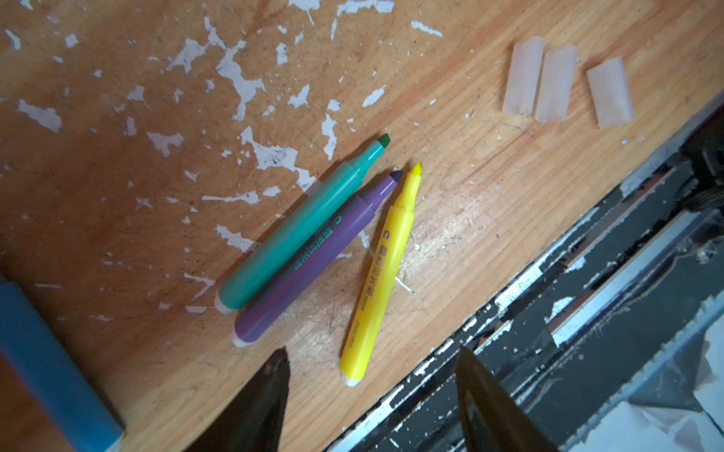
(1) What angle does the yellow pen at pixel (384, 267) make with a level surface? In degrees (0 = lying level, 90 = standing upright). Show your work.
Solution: Ends: lower (345, 384); upper (419, 163)
Axis, upper to lower (right, down, forward): [-0.33, 0.94, 0.09]
Up: [0.10, 0.12, -0.99]
Result: 0°
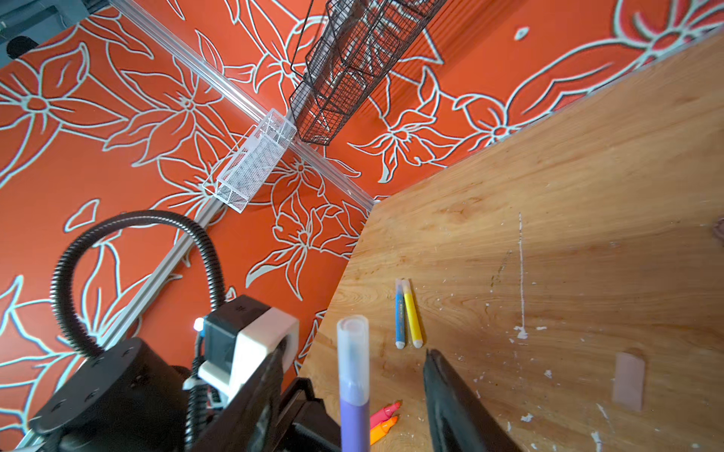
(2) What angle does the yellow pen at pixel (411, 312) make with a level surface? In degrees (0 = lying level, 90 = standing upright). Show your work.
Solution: Ends: upper (404, 279); lower (418, 347)
Axis, lower to upper (right, down, forward): [0.00, -0.50, 0.87]
Up: [-0.77, -0.55, -0.33]
Result: 1°
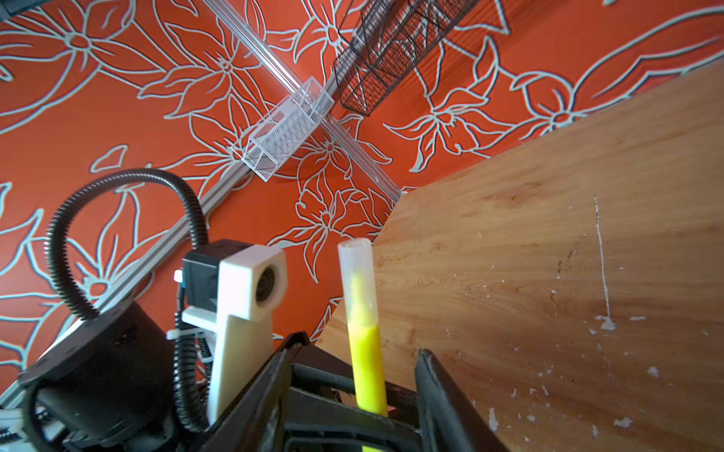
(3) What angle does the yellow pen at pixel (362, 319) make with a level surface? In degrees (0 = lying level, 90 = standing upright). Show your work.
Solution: Ends: lower (373, 418); upper (354, 239)
Axis, upper to lower (right, down, forward): [0.11, 0.99, 0.12]
Up: [-0.71, -0.65, -0.29]
Result: 49°
